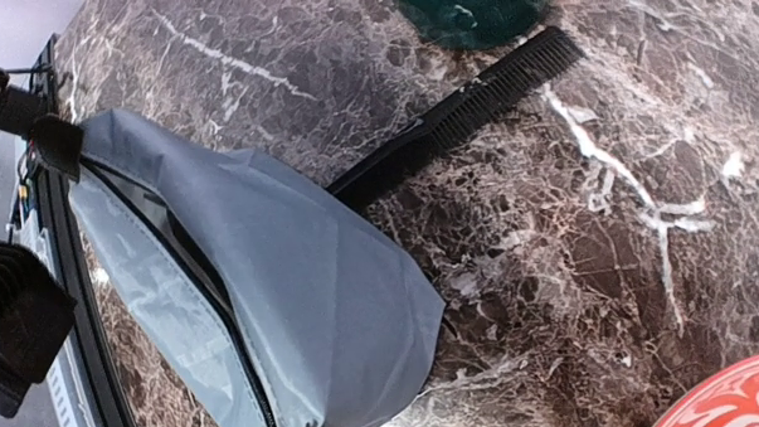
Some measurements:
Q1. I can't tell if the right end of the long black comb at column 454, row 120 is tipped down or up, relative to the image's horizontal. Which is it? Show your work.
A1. Ends: right column 574, row 39; left column 338, row 205
Result: Up

